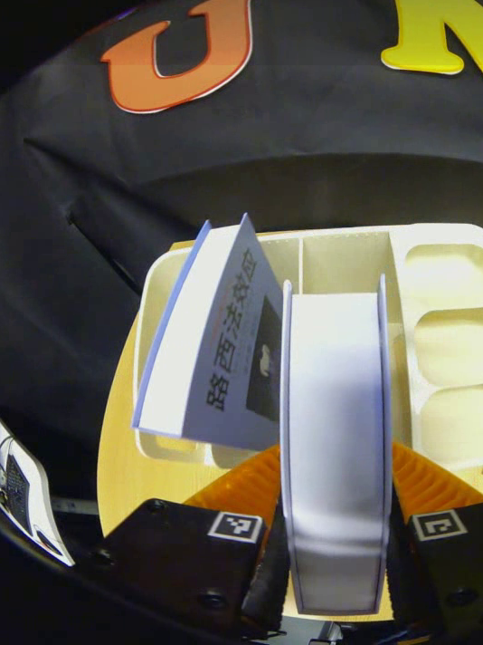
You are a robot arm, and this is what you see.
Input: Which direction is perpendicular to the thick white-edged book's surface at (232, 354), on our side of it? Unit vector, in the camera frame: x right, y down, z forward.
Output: x=0.89, y=-0.06, z=-0.46
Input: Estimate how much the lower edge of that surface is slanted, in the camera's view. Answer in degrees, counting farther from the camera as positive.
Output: -2
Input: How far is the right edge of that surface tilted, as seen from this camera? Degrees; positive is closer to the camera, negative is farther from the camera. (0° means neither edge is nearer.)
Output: -61
